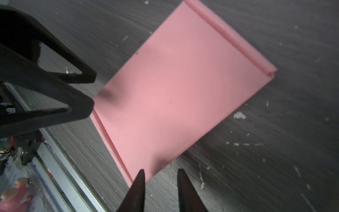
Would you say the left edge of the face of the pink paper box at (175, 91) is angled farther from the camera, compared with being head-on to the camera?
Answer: Yes
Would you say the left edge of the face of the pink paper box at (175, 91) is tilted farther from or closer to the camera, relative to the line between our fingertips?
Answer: Farther
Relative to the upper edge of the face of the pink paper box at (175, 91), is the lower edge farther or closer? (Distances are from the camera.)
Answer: Closer
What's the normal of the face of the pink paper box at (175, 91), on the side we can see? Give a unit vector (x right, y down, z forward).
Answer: [-0.24, -0.11, -0.96]
